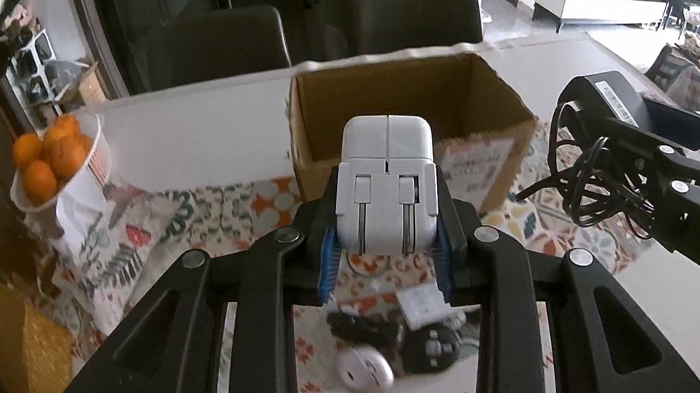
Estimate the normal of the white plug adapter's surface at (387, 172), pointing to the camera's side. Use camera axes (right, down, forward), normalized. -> [-0.07, -0.21, -0.98]
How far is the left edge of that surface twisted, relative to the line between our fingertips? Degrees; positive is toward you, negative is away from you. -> 1
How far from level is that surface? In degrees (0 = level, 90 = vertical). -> 23°
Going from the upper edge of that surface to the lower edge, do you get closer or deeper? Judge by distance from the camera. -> closer
